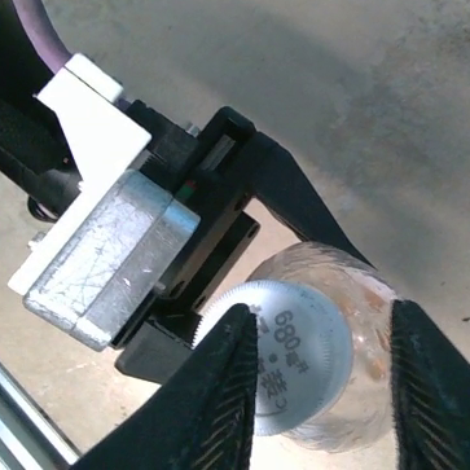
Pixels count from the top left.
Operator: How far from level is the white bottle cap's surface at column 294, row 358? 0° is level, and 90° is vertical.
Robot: 9 degrees
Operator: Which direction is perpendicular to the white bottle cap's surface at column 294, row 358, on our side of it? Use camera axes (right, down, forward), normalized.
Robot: [-0.19, -0.16, -0.97]
